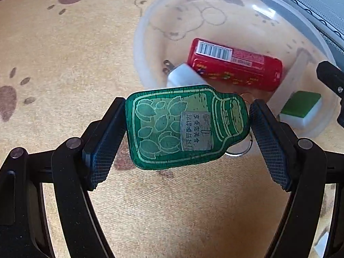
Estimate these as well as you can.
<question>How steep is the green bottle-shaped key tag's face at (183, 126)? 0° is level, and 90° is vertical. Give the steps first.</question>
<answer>Normal (right, down, forward): (0.03, -0.19, -0.98)
Up: (0.06, -0.35, -0.94)
Result: 9 deg.</answer>
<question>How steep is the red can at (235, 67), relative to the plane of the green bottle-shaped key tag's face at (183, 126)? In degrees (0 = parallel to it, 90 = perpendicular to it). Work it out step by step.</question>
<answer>Ends: right (282, 78); left (188, 55)
Axis, left to right (right, down, forward): (0.97, 0.24, 0.02)
Other normal: (0.03, -0.19, -0.98)
Result: 2 deg.</answer>
